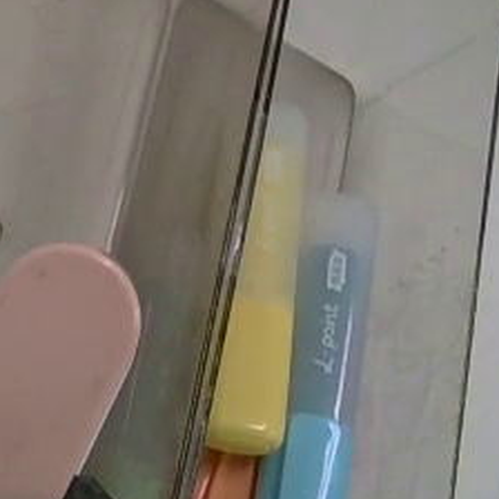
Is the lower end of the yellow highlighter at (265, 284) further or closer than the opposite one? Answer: Closer.
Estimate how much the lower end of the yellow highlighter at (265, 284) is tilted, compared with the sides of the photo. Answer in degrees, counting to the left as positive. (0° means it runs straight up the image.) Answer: 8
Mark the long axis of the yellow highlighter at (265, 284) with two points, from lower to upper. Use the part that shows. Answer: (242, 454) and (288, 105)
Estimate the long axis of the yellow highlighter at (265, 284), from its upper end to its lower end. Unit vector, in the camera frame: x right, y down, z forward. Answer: [-0.10, 0.77, -0.63]
